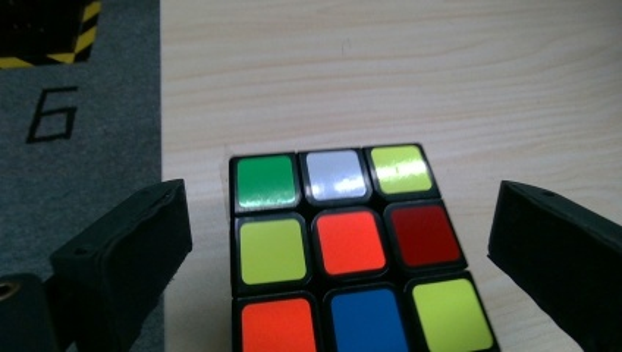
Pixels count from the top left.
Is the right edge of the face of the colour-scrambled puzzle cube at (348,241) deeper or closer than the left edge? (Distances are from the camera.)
Deeper
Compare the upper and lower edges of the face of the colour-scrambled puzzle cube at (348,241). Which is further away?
The upper edge
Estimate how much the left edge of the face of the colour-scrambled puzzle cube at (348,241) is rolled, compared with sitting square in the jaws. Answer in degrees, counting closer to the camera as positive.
4
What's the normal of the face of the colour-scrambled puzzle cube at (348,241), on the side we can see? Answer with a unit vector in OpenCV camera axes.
(0.07, -0.51, -0.86)
